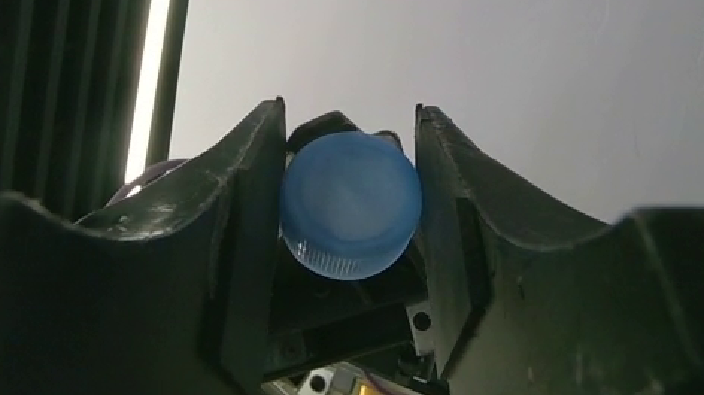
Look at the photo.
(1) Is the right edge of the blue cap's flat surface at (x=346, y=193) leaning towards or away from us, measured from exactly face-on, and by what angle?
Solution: away by 4°
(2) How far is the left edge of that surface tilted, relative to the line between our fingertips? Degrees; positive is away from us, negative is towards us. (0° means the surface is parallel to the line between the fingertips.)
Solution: -5
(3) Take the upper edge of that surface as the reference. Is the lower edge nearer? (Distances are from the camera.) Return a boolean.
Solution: true
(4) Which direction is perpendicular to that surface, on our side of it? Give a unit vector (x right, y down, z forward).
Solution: x=0.07, y=-0.35, z=-0.93
